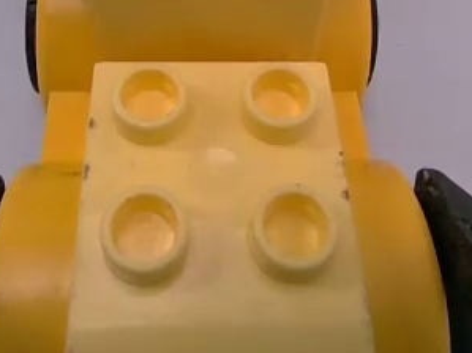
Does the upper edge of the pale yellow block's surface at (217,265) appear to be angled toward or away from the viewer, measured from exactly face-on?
Away
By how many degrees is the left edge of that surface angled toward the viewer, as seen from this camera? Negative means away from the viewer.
0
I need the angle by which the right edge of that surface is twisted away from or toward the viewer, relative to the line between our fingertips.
1° away
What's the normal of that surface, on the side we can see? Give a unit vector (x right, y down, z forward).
[0.03, -0.37, -0.93]
